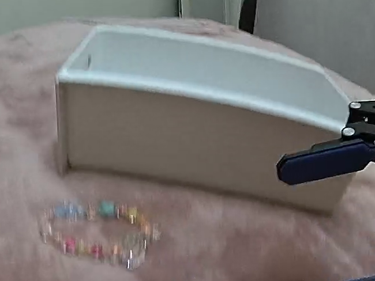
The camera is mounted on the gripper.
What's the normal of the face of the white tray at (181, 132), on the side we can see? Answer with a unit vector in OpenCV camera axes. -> [-0.02, 0.61, -0.79]
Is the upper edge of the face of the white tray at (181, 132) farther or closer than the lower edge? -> closer
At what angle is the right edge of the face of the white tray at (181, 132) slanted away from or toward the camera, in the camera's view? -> 2 deg toward
